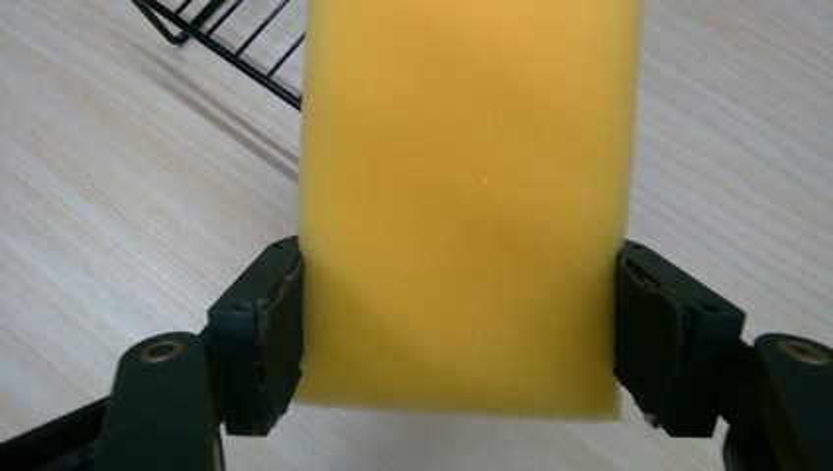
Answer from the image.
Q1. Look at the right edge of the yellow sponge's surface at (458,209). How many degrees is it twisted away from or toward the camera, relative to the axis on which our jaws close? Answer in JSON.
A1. {"direction": "toward", "degrees": 3}

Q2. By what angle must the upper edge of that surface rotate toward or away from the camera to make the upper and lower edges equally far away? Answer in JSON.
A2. {"turn": "none", "degrees": 0}

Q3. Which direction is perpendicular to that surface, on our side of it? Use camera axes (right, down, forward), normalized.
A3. [-0.05, 0.06, -1.00]

